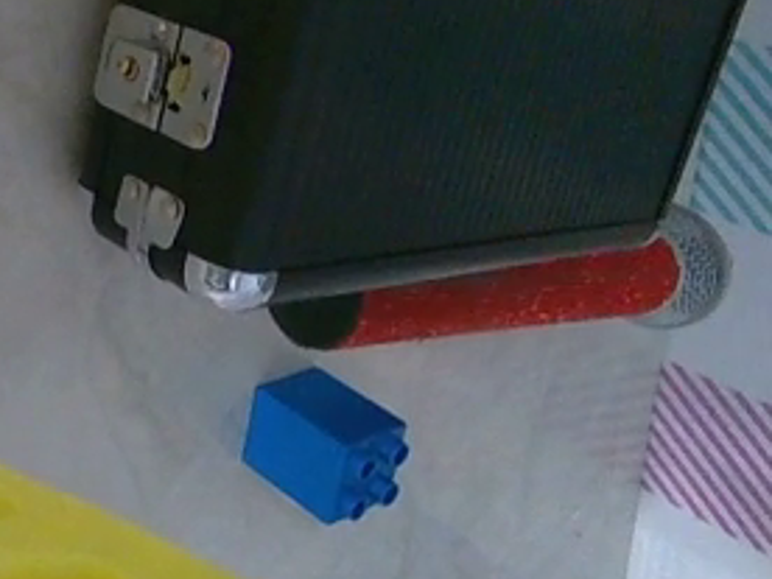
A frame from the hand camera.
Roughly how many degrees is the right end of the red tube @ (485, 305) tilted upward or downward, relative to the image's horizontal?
Upward by 7°
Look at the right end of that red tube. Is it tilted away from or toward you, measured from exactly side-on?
Away from me
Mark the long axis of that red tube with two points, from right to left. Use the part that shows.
(735, 275) and (273, 331)
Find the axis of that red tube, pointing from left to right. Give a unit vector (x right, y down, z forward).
[0.61, -0.09, 0.79]
